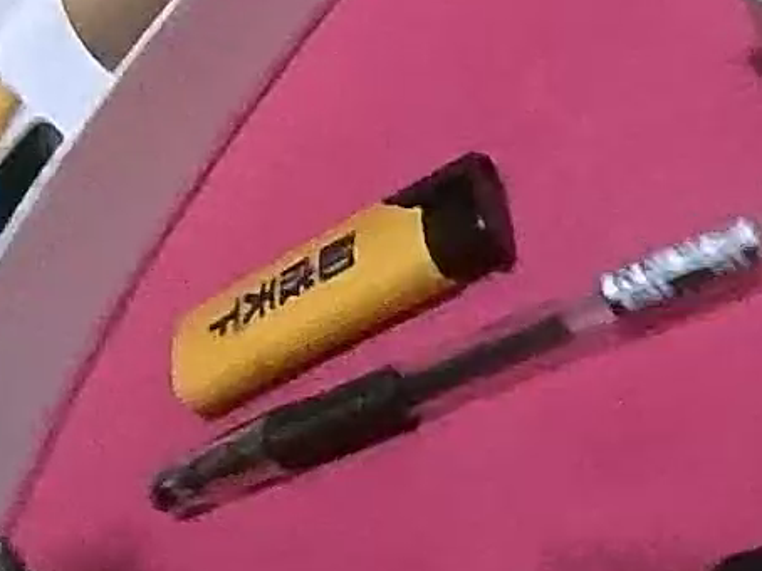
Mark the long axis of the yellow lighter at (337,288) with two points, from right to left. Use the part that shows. (510,198) and (171,384)
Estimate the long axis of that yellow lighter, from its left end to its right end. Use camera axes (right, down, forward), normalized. x=0.81, y=-0.41, z=-0.42
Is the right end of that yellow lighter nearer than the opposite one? Yes
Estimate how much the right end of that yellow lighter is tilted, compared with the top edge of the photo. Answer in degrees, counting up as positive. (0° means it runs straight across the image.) 29
